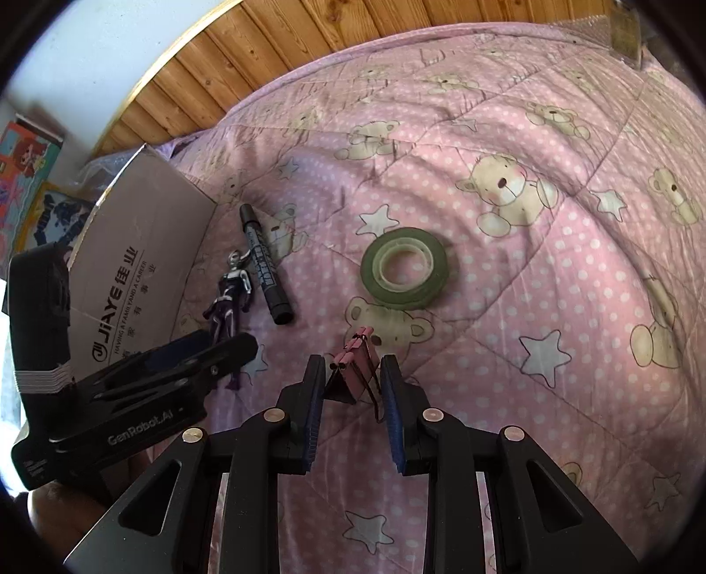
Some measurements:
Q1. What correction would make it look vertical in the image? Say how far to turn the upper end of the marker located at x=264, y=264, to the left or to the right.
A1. turn it 19 degrees right

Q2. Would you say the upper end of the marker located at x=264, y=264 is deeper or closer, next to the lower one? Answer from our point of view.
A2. deeper

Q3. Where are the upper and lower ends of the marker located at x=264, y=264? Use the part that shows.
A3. x=245, y=203 and x=285, y=324

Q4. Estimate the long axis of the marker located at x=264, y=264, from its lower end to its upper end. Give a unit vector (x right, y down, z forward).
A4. x=-0.44, y=-0.72, z=0.53

